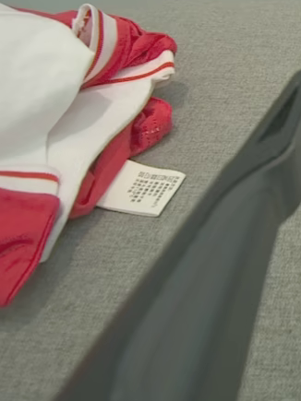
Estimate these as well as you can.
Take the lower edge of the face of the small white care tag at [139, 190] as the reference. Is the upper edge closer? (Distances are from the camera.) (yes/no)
No.

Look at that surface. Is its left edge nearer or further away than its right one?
Further away.

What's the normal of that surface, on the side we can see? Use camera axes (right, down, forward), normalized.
x=-0.24, y=-0.58, z=-0.78

